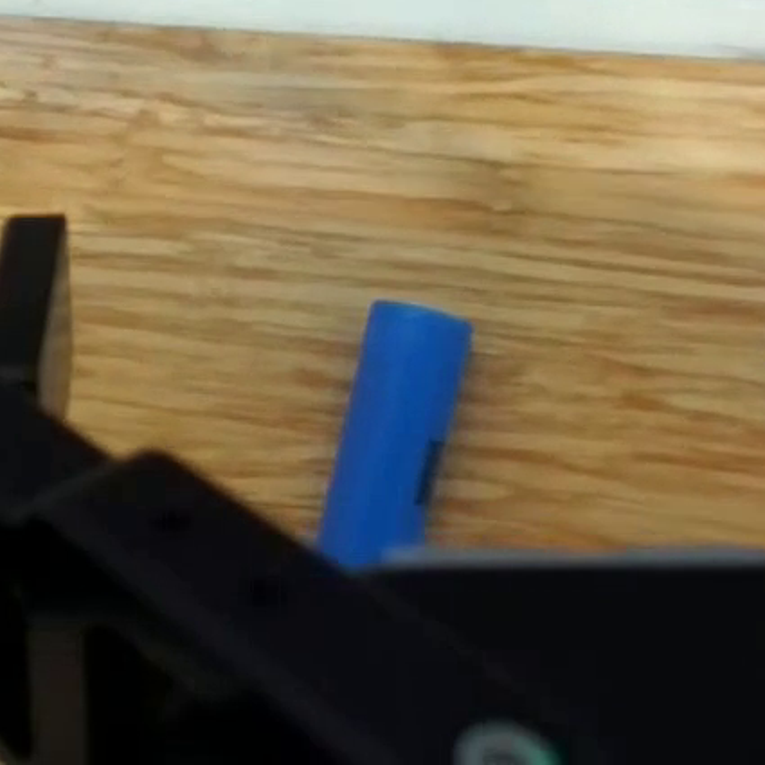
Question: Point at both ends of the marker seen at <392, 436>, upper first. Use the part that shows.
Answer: <429, 307> and <353, 570>

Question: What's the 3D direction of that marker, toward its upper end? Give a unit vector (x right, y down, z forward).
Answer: [0.29, -0.95, 0.06]

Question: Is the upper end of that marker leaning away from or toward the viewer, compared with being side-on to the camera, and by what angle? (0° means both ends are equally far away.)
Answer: away by 1 degree

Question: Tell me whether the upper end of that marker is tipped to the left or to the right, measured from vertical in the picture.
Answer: right

